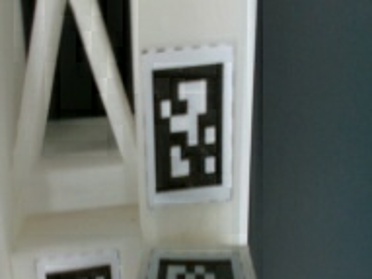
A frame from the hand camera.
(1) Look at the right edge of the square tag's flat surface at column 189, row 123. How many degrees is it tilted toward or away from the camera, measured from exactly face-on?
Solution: 6 degrees away
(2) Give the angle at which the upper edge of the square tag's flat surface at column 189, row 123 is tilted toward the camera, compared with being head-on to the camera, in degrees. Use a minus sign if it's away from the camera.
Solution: 12
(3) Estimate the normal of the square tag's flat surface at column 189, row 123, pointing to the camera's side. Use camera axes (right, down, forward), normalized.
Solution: (0.09, 0.23, -0.97)
